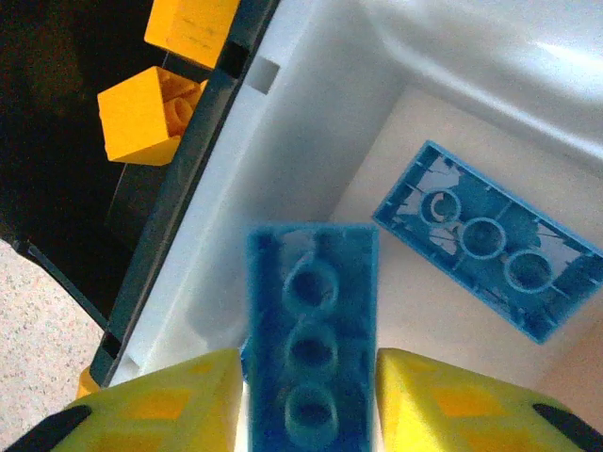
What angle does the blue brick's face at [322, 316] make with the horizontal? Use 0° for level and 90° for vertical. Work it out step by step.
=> Normal (right, down, forward): [0.00, 0.03, -1.00]
Up: [-0.43, 0.07, -0.90]
Result: 26°
